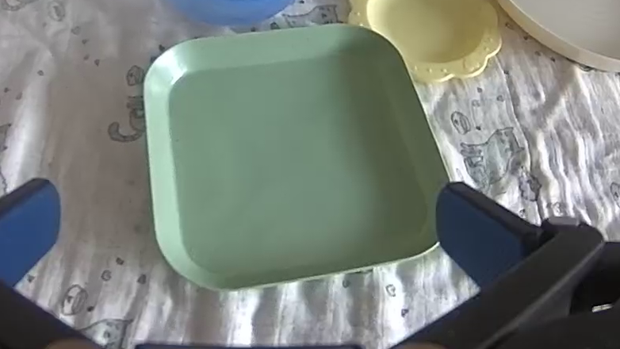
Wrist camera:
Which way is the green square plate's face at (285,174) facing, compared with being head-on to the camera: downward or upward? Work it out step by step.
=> Normal (right, down, forward): [0.07, -0.47, -0.88]
Result: Up.
